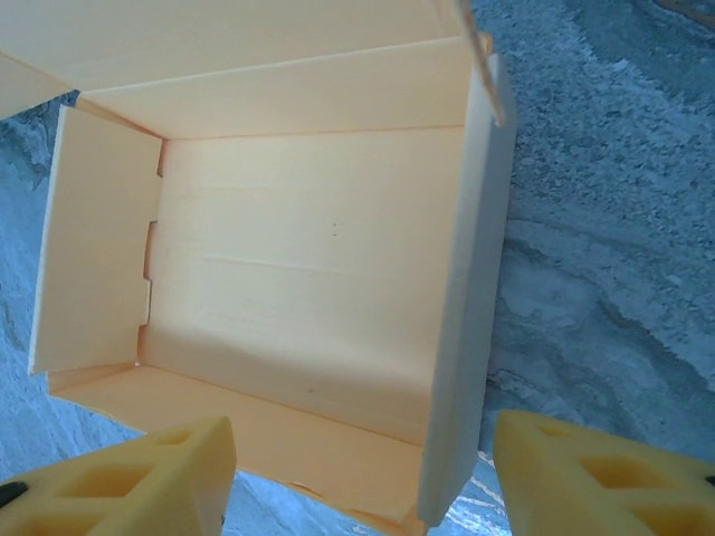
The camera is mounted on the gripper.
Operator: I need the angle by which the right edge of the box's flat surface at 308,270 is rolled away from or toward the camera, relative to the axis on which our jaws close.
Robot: 26° toward.
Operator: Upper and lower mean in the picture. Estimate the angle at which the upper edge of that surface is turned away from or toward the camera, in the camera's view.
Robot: 2° away.
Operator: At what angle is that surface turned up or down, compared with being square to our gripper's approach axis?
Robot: 28° up.
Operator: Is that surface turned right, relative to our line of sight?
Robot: No.
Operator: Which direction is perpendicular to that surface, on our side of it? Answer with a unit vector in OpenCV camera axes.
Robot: [-0.45, -0.04, -0.89]
